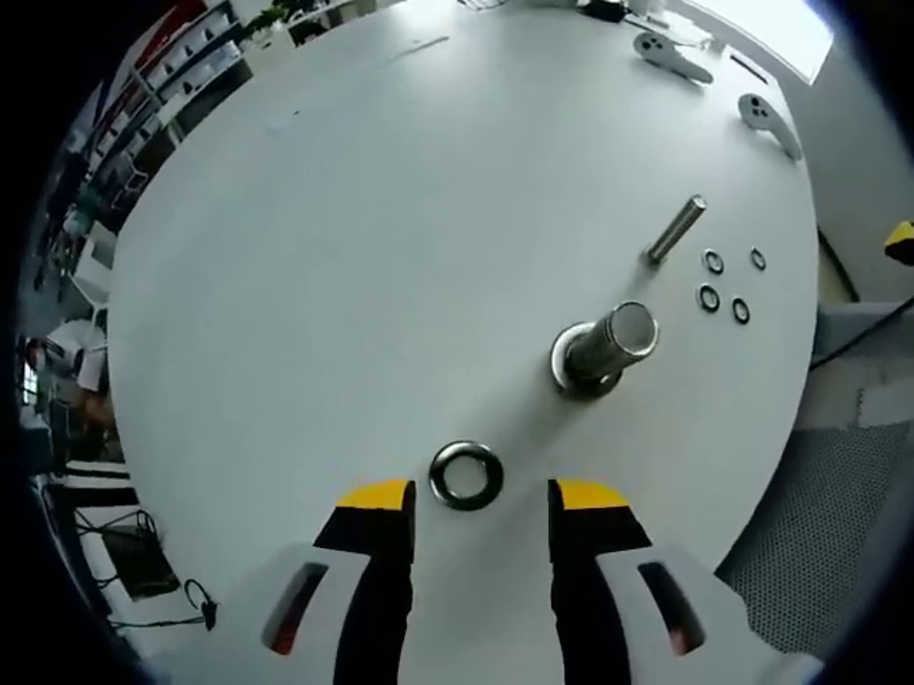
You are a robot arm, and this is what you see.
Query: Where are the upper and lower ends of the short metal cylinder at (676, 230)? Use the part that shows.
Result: (702, 197) and (648, 262)
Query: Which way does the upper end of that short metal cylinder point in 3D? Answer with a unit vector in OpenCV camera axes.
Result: [-0.16, -0.21, -0.96]
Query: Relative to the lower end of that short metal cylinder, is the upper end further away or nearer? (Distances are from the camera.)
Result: nearer
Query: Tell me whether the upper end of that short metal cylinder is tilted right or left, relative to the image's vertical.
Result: right
